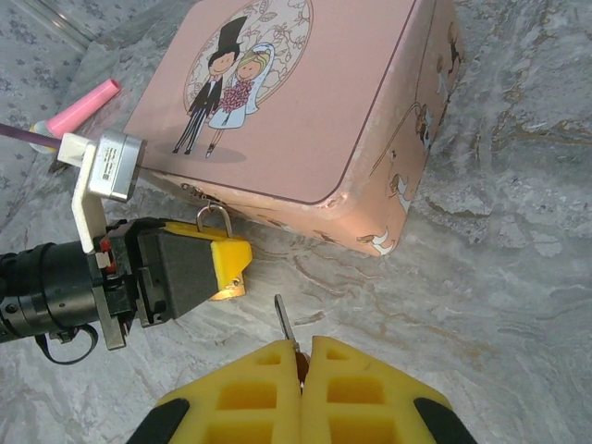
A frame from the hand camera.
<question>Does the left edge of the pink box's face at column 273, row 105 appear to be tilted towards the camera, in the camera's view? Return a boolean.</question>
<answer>False</answer>
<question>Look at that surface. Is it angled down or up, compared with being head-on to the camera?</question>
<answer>Up.</answer>
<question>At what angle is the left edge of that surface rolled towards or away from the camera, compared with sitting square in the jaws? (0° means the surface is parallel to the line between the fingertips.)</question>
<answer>Away from the camera by 30 degrees.</answer>
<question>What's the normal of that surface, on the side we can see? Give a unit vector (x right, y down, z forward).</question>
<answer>x=-0.52, y=-0.36, z=-0.77</answer>
